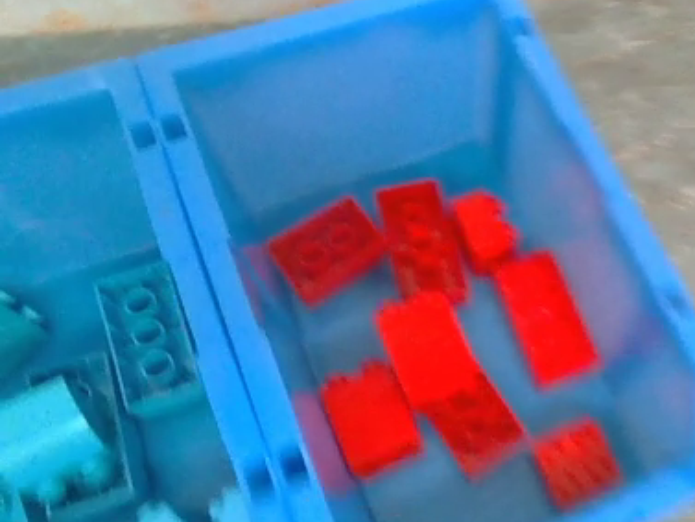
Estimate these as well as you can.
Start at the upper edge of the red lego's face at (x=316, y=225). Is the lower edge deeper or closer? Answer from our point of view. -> Closer.
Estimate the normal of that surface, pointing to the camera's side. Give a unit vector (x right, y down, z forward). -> [-0.13, -0.34, -0.93]
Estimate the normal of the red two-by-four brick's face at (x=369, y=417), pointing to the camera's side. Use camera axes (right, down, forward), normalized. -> [-0.15, -0.42, -0.90]
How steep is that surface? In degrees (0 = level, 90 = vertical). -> 1 deg.
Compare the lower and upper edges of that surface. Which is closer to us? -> The lower edge.
